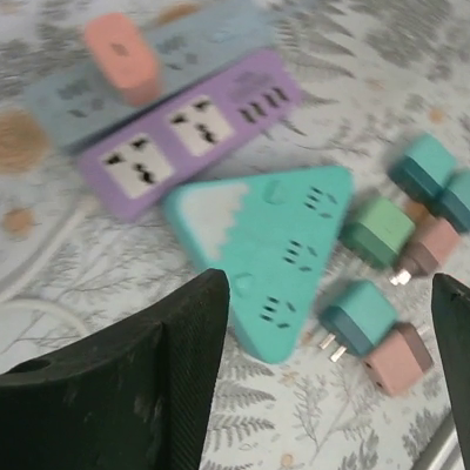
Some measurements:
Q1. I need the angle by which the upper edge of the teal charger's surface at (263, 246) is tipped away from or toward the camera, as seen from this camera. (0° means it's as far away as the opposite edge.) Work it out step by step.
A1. Normal (right, down, forward): [0.33, -0.03, -0.94]
Result: away from the camera by 1°

